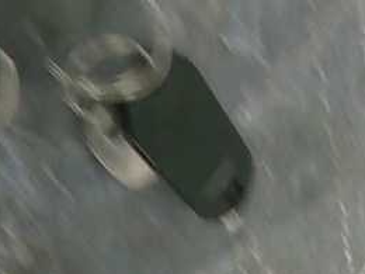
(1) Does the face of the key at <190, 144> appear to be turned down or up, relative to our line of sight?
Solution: Down
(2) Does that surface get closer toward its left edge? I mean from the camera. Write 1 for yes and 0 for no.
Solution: 1
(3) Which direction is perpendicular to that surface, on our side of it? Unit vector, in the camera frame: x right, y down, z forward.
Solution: x=0.54, y=0.29, z=-0.79
